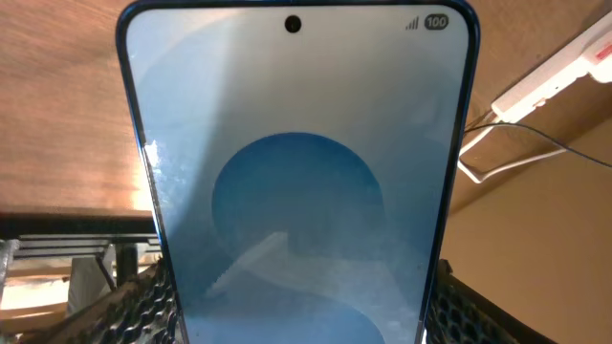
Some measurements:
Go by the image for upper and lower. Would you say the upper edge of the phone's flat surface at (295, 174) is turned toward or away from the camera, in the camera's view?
Toward.
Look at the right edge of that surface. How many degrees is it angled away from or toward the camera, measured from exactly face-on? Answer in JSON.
{"direction": "toward", "degrees": 3}
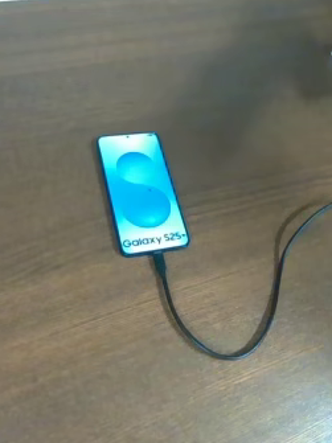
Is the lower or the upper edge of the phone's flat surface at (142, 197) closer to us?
Lower.
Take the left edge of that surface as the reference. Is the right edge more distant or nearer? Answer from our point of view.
More distant.
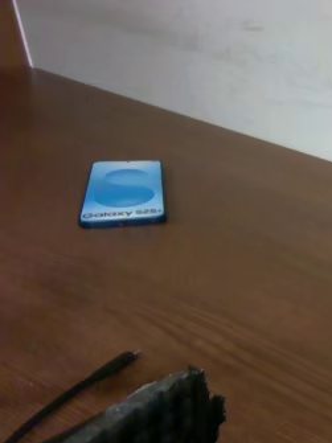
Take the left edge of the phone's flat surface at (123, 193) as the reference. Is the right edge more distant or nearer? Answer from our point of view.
Nearer.
